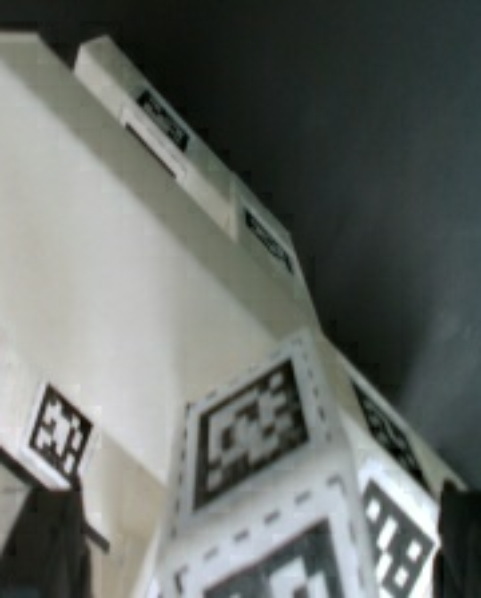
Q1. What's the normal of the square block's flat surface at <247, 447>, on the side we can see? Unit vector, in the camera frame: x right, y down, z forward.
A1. (-0.37, -0.88, -0.30)

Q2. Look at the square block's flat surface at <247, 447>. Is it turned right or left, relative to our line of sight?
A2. Left

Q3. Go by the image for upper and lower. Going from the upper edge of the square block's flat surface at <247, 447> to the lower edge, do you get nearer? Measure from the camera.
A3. Yep

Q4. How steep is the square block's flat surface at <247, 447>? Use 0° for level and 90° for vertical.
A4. 90 degrees

